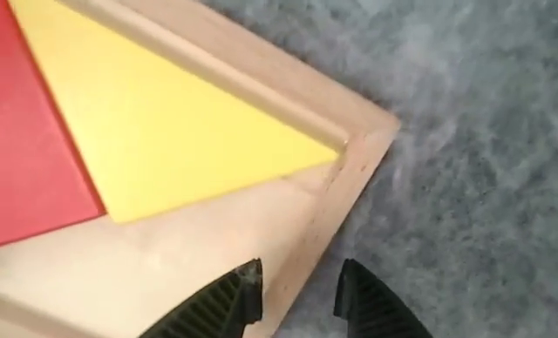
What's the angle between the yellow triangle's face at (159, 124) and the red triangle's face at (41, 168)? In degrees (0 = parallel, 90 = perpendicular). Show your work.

Normal (right, down, forward): (0.01, 0.20, -0.98)
Other normal: (0.00, 0.20, -0.98)
Result: 1 degree

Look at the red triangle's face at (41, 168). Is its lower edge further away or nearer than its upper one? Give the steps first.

Normal (right, down, forward): (0.00, 0.20, -0.98)
Result: further away

